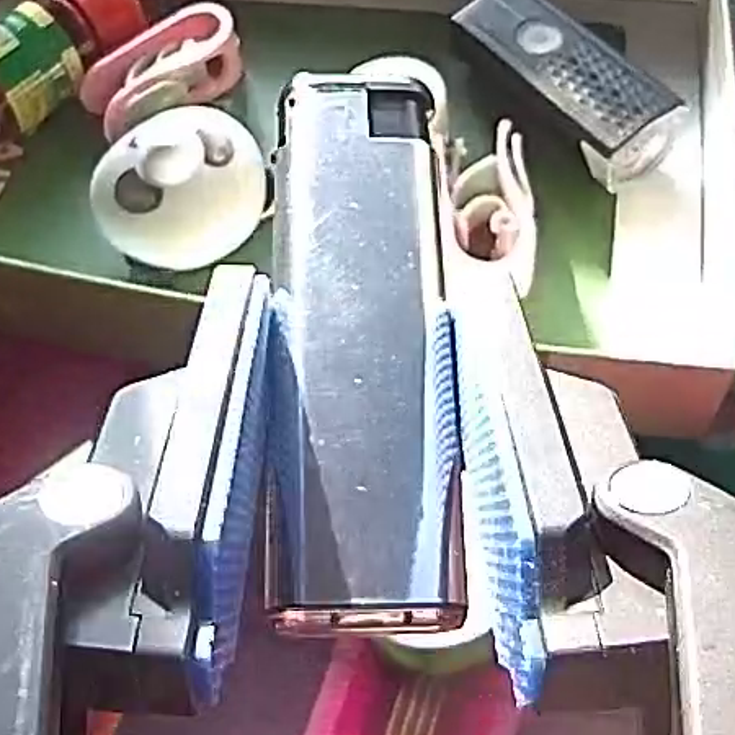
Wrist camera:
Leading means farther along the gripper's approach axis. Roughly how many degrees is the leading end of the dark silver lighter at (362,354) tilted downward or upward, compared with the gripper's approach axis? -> 38 degrees up
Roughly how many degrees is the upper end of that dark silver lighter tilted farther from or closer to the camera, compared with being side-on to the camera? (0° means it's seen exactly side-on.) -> 21 degrees farther
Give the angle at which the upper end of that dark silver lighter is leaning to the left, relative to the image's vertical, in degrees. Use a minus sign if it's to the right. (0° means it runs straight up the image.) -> 2
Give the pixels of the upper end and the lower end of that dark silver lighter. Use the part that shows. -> (351,73) and (372,634)
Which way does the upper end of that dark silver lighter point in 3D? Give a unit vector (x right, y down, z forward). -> x=-0.04, y=-0.94, z=0.33
